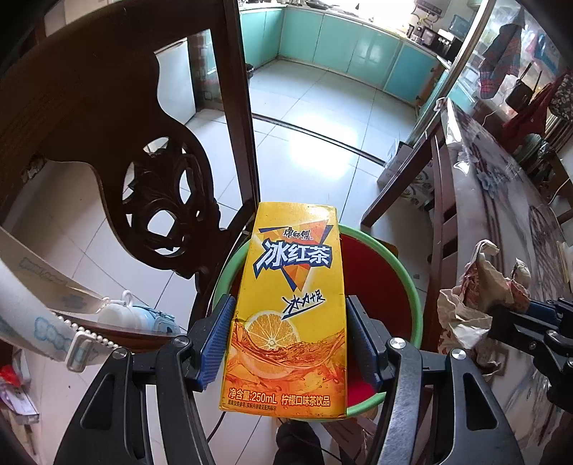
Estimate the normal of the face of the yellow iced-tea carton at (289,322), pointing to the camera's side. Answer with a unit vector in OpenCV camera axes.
[0.04, -0.64, -0.76]
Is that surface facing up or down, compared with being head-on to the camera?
Up.
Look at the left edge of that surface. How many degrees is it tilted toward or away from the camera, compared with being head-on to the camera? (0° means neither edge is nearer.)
3 degrees toward.
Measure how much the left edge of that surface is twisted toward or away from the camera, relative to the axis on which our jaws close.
2 degrees toward.
